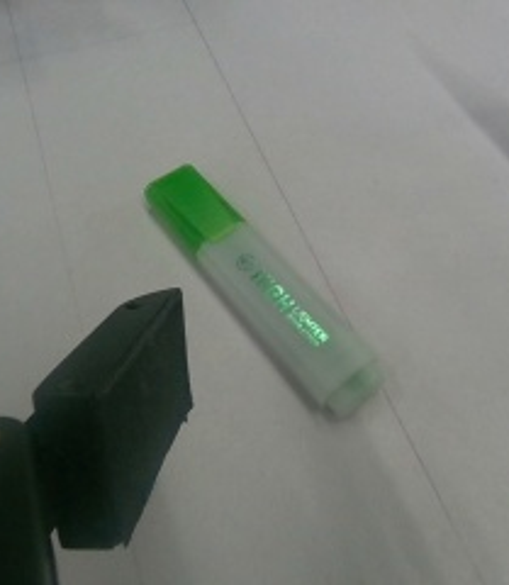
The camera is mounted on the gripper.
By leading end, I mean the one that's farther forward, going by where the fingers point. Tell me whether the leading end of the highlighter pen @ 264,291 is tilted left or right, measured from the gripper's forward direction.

left

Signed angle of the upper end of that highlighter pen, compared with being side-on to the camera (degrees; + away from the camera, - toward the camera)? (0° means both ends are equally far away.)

28

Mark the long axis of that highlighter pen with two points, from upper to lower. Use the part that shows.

159,175 and 365,402

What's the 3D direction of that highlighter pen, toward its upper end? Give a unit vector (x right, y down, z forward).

x=-0.59, y=-0.67, z=0.45

